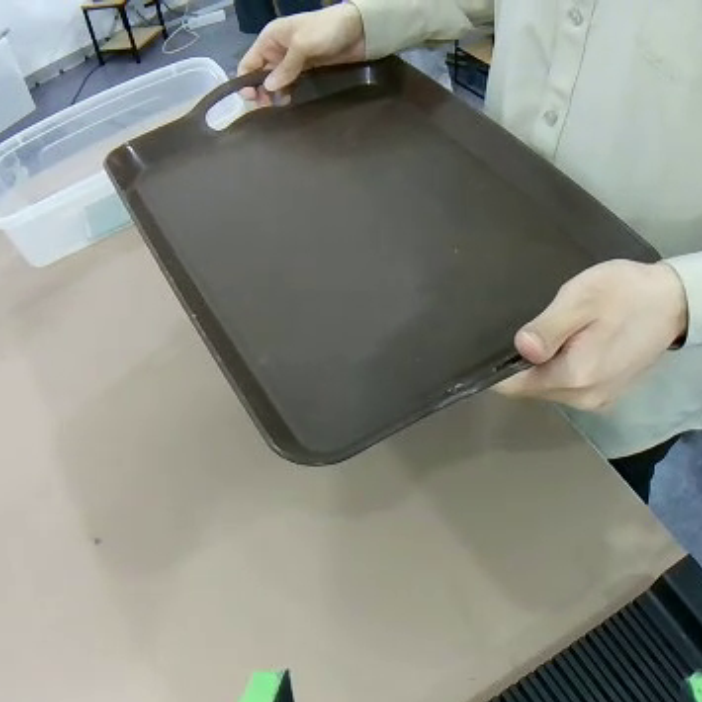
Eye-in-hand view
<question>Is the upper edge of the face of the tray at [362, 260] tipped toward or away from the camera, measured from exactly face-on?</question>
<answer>away</answer>
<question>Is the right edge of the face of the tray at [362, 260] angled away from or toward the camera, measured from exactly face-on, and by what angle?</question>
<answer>4 degrees toward</answer>
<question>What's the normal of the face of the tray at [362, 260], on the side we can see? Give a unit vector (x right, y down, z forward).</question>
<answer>[-0.07, -0.64, -0.76]</answer>
